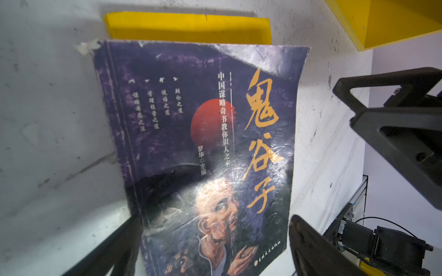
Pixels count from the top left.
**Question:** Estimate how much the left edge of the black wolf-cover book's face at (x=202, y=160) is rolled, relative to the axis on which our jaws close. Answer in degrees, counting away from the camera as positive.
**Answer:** -29

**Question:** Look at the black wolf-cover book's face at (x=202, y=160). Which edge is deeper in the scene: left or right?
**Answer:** right

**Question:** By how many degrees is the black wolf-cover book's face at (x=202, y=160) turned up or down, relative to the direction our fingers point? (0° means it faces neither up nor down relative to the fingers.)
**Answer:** 16 deg up

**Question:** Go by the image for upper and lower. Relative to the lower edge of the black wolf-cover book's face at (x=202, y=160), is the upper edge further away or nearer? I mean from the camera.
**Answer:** nearer

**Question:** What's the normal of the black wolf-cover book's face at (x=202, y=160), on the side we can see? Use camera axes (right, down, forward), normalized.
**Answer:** (0.51, 0.16, -0.84)

